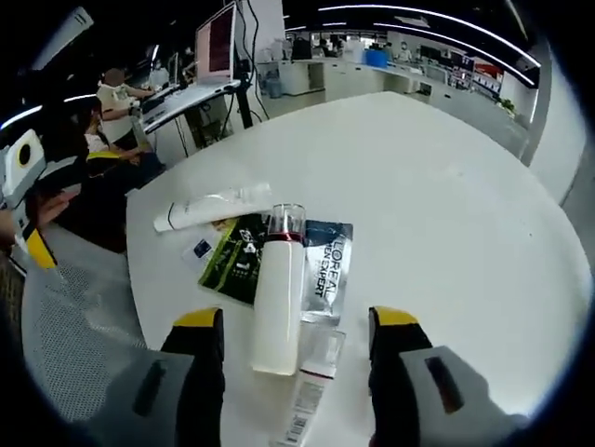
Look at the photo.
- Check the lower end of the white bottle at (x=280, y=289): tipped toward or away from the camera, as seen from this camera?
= Toward
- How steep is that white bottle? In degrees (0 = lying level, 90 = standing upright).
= 0 degrees
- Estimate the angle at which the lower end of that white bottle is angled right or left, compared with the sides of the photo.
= Left by 5 degrees
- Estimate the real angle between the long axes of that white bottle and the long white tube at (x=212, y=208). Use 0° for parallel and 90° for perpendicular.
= 72 degrees
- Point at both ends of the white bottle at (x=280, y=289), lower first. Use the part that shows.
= (x=272, y=374) and (x=288, y=203)
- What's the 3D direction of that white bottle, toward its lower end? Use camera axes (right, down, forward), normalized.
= x=-0.05, y=0.78, z=-0.63
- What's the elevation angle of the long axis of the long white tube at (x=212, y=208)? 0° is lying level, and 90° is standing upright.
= 4 degrees
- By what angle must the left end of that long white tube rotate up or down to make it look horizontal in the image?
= Turn it up by 14 degrees
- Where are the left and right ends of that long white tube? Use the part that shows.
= (x=153, y=223) and (x=273, y=195)
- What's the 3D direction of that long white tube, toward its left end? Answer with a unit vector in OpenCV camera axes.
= x=-0.96, y=0.21, z=-0.16
